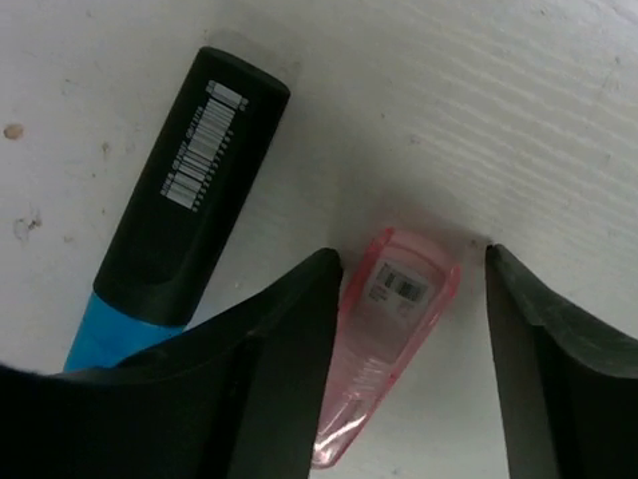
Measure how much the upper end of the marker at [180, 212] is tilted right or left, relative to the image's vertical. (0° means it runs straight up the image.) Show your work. Ends: upper [246, 62]; lower [105, 380]
Result: Right by 24°
